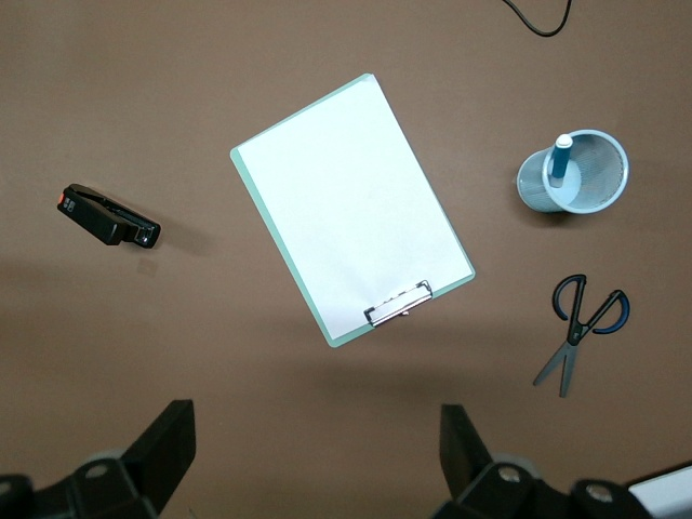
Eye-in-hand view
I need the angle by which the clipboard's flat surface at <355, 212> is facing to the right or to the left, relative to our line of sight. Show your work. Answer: Normal (right, down, forward): [-0.11, 0.05, -0.99]
Result: left by 5°
